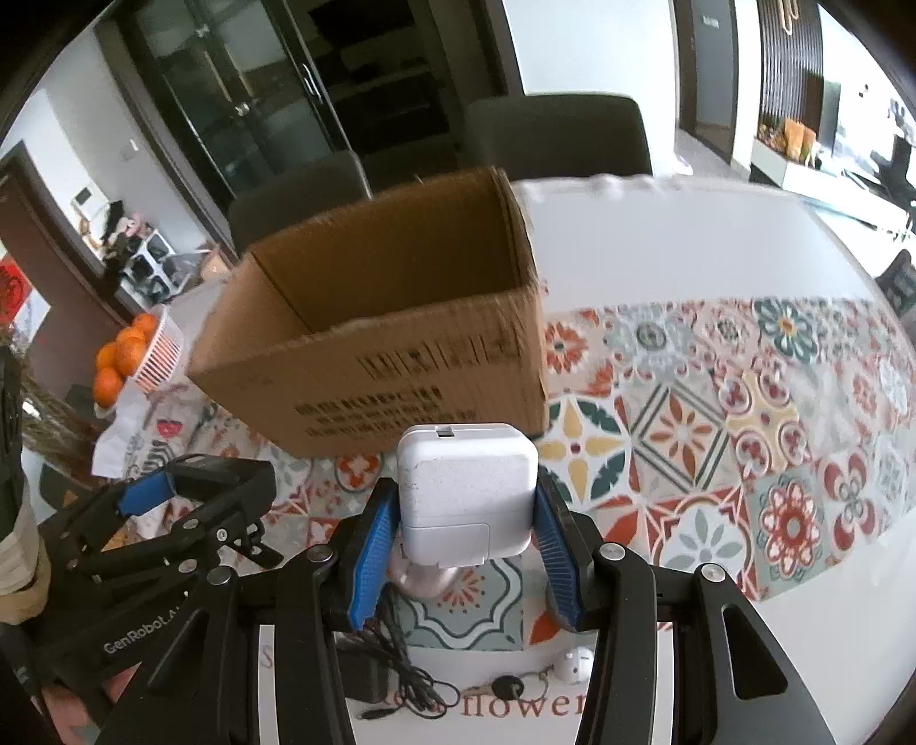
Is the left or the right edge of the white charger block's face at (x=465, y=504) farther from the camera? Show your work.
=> Normal (right, down, forward): (0.16, 0.12, -0.98)
Result: right
